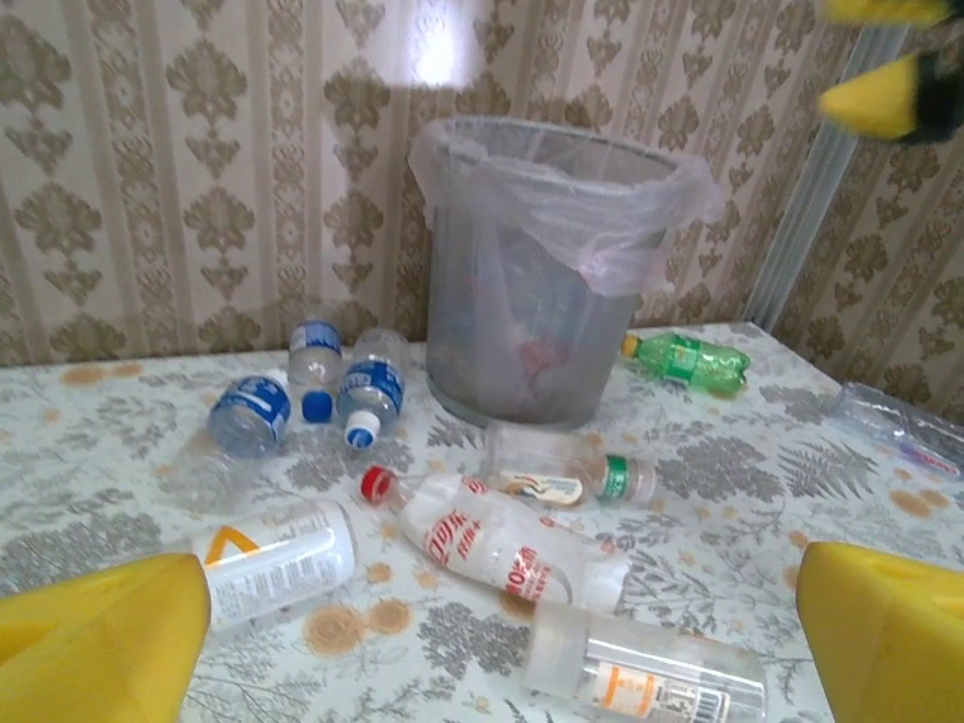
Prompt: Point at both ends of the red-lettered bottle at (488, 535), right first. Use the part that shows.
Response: (619, 595) and (363, 478)

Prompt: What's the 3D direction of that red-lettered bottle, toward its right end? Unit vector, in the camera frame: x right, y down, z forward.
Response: x=0.87, y=0.28, z=-0.40

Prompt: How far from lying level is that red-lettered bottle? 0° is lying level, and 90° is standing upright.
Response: 5 deg.

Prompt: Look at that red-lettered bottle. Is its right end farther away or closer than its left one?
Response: Closer.

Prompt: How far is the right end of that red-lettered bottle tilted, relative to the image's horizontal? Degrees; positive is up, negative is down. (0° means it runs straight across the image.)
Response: -24

